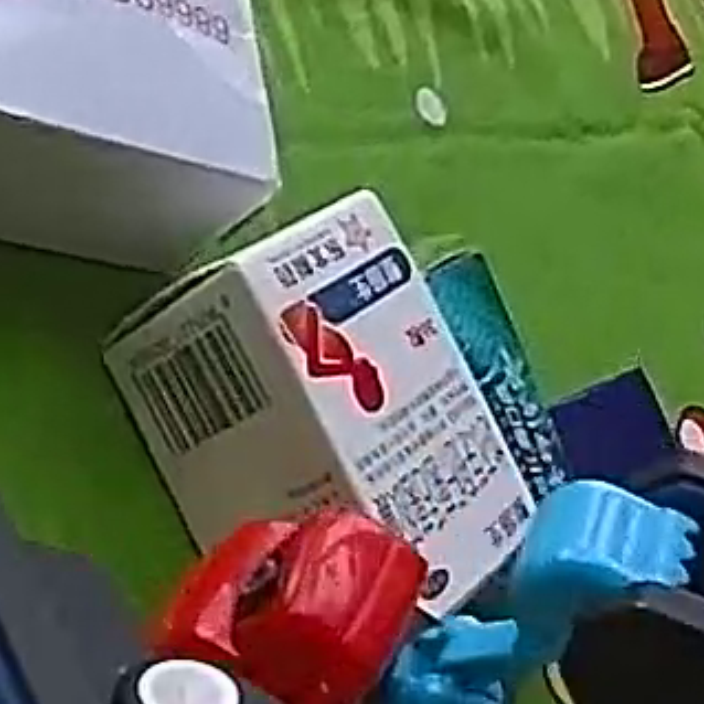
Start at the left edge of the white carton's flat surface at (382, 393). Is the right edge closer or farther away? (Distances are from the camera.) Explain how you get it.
Normal (right, down, forward): (0.66, -0.37, -0.66)
Result: farther away
